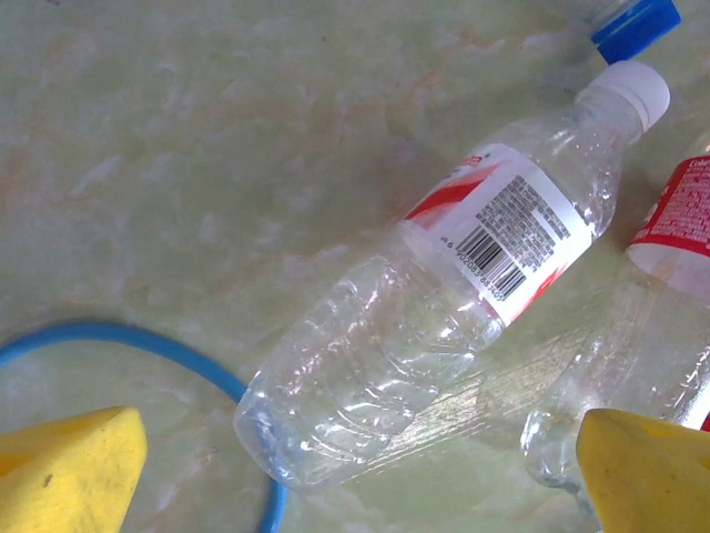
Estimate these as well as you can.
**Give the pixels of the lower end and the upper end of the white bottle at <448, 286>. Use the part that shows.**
<271, 478> and <649, 67>

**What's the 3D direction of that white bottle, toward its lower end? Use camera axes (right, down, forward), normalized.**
[-0.68, 0.73, 0.00]

